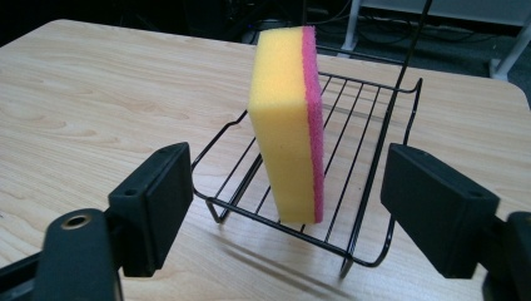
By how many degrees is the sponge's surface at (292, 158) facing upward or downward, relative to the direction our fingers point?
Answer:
31° downward
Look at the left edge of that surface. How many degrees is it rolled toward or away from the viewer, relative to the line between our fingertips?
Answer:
4° away from the viewer
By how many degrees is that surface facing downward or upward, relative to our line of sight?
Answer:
50° downward
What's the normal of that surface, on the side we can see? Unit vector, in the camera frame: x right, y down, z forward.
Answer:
[-0.06, 0.74, -0.67]
